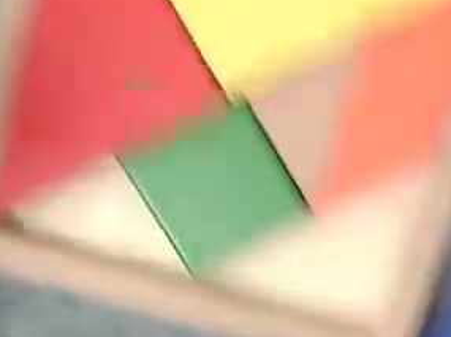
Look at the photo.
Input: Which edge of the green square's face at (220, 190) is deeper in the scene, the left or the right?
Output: the left edge
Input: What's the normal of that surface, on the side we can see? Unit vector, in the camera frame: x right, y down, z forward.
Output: x=-0.28, y=0.07, z=-0.96
